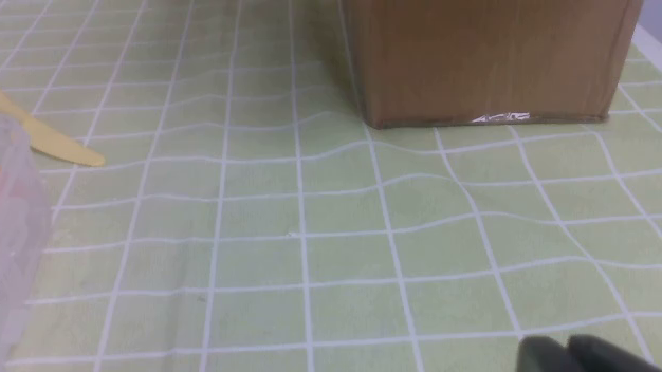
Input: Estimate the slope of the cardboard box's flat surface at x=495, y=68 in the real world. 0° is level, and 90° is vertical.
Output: 88°
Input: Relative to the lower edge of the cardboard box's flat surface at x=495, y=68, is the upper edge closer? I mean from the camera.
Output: Yes
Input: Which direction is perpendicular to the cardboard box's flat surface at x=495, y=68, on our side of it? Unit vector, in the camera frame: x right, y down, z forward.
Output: [0.01, 0.61, -0.79]
